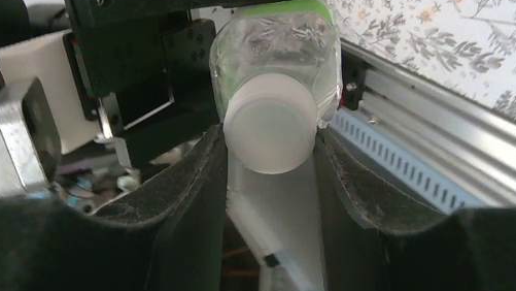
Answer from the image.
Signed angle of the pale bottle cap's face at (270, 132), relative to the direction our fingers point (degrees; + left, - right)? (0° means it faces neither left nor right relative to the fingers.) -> 3
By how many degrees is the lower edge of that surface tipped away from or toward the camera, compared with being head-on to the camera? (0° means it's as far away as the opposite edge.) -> 20 degrees away.
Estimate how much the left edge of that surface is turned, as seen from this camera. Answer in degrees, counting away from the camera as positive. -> 4
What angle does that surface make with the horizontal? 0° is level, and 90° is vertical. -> 58 degrees.
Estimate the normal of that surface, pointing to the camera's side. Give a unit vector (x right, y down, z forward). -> x=-0.09, y=0.36, z=-0.93
